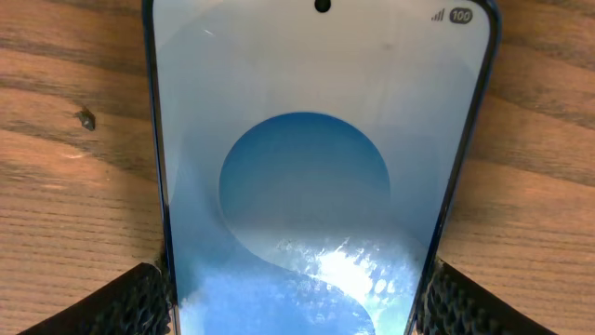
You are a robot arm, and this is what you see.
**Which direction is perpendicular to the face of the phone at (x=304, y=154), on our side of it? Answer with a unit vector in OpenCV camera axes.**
(-0.01, 0.35, -0.94)

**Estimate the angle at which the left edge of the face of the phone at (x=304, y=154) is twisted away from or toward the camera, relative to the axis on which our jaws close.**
0°

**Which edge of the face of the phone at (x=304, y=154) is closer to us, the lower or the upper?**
The upper edge

